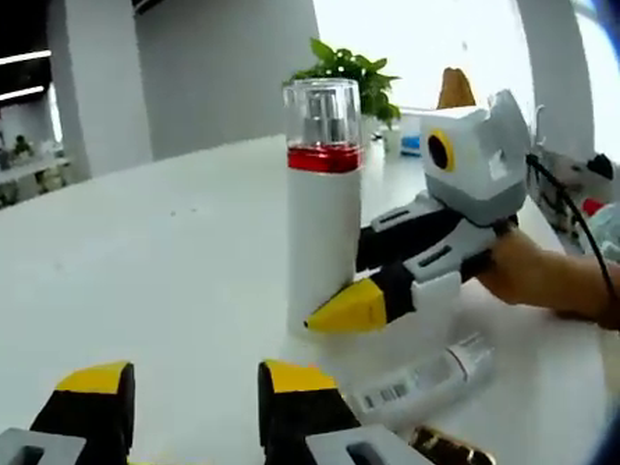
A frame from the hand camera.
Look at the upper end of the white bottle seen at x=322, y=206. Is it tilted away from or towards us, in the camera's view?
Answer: Towards
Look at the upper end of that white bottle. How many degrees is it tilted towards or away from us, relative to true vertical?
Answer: Away by 4 degrees
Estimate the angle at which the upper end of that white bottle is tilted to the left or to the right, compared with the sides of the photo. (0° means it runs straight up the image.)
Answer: Right by 5 degrees
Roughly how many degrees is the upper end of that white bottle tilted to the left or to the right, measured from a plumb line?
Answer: Right by 4 degrees
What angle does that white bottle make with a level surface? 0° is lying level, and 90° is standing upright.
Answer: 85 degrees
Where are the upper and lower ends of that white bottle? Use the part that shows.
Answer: x=324, y=78 and x=304, y=334
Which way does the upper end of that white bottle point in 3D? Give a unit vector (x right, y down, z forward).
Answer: (0.09, -0.94, -0.34)
